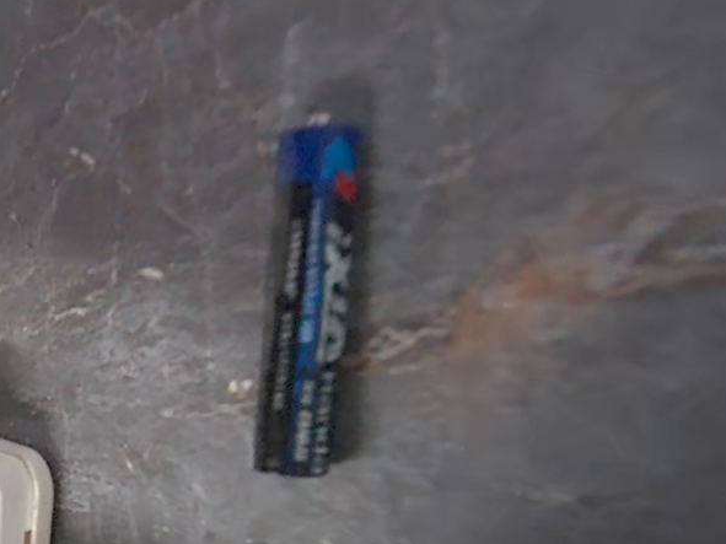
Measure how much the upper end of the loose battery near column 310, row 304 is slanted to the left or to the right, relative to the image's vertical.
7° to the right
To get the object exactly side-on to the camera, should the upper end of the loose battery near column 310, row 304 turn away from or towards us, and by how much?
Turn it 1° towards us
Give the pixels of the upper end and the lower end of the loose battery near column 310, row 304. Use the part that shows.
column 331, row 115 and column 289, row 476
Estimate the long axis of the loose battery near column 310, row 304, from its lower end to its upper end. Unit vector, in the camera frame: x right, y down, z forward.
[0.07, -1.00, 0.05]
